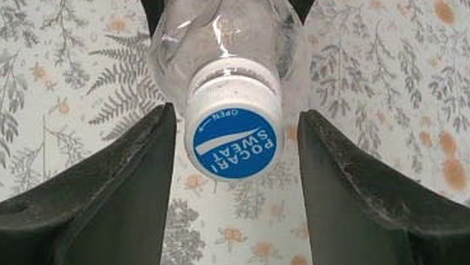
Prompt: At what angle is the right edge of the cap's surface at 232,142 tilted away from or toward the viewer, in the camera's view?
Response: away by 2 deg

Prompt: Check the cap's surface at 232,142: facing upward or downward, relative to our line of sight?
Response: down

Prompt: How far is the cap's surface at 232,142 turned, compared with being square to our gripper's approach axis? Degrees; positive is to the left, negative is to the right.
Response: -3

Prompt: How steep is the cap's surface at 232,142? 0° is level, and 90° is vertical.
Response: 53 deg

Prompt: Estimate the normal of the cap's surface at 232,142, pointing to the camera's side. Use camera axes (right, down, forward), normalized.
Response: (0.04, 0.52, -0.86)

